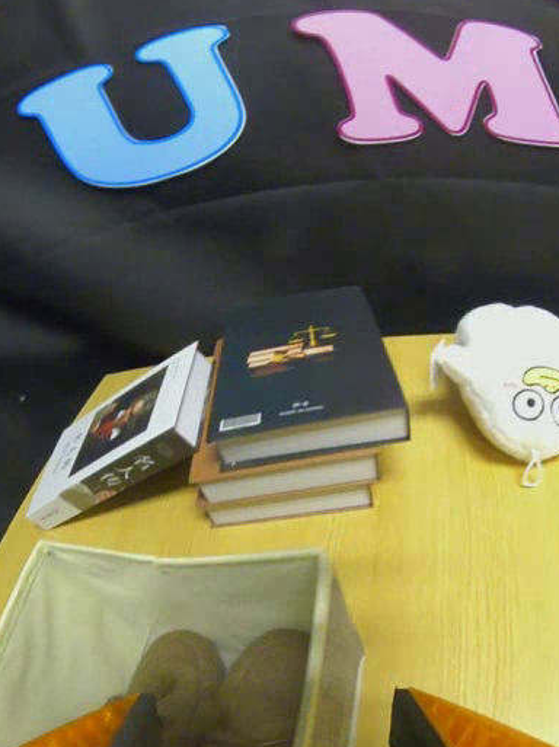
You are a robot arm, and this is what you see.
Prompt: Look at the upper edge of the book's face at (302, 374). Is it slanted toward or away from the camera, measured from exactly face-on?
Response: away

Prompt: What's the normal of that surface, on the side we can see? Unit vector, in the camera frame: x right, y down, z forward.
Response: [-0.25, -0.81, -0.53]

